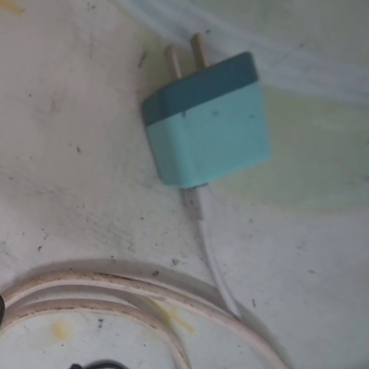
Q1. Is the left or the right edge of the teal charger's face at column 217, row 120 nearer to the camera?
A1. the left edge

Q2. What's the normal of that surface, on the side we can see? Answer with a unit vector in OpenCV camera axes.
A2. [0.48, 0.07, -0.88]

